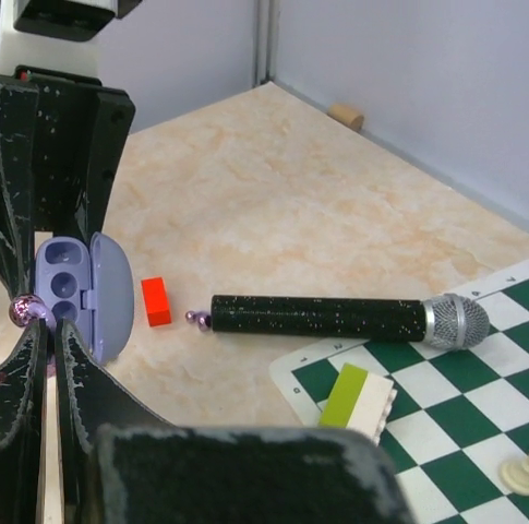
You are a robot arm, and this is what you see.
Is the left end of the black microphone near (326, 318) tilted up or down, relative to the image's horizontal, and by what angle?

2 deg up

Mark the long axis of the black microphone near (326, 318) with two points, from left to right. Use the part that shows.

(200, 313) and (489, 325)

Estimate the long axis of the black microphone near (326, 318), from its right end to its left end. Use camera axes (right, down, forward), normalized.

[-1.00, 0.00, 0.00]

